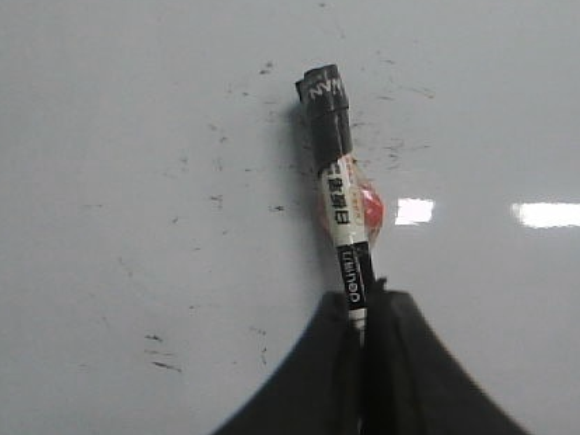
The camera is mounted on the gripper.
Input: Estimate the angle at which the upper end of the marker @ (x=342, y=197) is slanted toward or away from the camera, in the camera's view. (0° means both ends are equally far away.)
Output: 2° away
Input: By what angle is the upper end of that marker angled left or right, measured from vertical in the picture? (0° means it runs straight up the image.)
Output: 11° left
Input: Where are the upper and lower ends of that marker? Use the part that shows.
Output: (x=317, y=67) and (x=368, y=327)
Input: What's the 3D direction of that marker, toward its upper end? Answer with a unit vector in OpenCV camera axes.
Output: x=-0.19, y=-0.98, z=0.03
